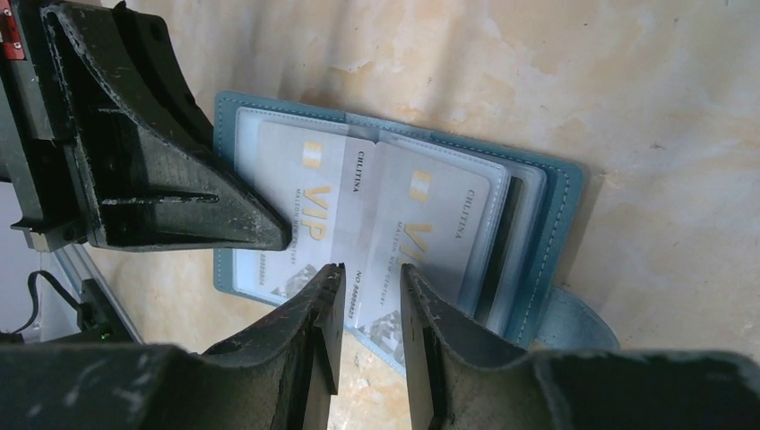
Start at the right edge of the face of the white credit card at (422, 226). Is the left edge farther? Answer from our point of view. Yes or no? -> Yes
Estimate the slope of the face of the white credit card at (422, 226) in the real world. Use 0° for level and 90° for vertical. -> 3°
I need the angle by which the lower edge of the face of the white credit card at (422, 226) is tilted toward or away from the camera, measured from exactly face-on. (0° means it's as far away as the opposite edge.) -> Away from the camera by 11°
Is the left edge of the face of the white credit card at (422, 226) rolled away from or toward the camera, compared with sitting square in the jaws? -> Away from the camera
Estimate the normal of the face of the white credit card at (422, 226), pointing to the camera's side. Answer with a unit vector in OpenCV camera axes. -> (-0.65, 0.13, -0.75)
